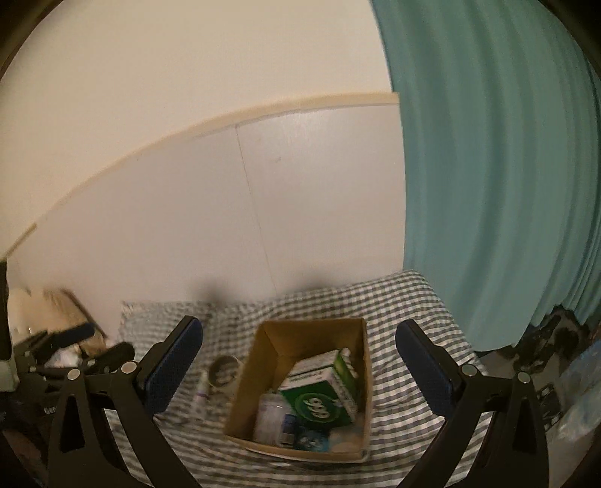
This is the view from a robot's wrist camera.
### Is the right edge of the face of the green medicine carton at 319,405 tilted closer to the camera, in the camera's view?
Yep.

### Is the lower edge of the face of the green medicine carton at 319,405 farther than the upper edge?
Yep.

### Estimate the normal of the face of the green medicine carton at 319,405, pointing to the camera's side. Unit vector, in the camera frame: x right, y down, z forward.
[-0.23, 0.08, -0.97]

